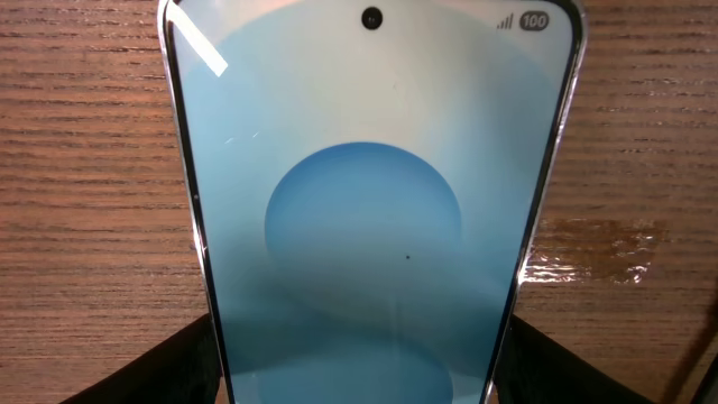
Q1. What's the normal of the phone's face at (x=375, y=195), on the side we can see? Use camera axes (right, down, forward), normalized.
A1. (0.01, 0.36, -0.93)

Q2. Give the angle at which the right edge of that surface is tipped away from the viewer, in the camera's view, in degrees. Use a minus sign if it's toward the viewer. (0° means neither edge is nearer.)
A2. 3

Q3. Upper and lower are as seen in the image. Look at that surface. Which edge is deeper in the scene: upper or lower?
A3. The lower edge.

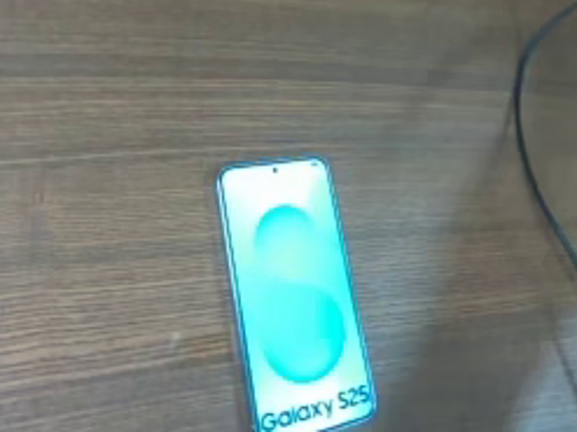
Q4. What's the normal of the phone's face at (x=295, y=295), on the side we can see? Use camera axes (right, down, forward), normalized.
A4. (0.39, -0.16, -0.91)

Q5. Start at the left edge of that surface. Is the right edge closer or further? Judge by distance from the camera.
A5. Further.

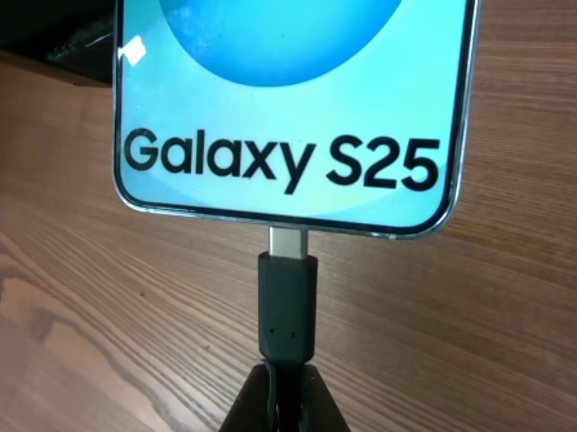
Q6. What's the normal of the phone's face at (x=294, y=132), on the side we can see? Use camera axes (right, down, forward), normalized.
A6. (-0.31, 0.05, -0.95)

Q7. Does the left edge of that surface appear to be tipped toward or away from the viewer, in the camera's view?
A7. Away from the viewer.

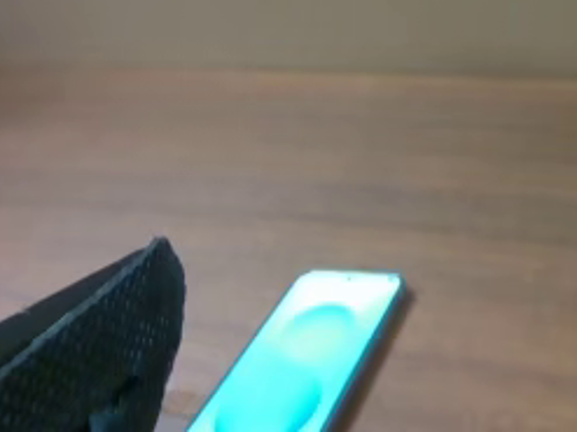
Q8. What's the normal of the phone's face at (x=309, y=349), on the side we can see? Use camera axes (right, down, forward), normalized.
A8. (-0.27, -0.81, -0.51)

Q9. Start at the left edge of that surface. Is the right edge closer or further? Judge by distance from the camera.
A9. Closer.

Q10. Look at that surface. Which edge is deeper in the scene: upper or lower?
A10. The upper edge.

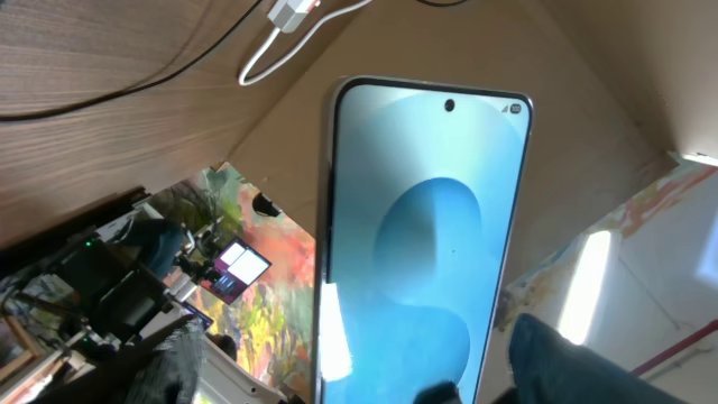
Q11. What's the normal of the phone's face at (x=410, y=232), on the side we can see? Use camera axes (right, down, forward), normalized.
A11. (0.43, 0.25, -0.87)

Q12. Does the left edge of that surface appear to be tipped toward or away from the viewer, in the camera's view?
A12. Toward the viewer.

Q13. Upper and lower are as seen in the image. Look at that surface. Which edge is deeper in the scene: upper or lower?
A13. The lower edge.

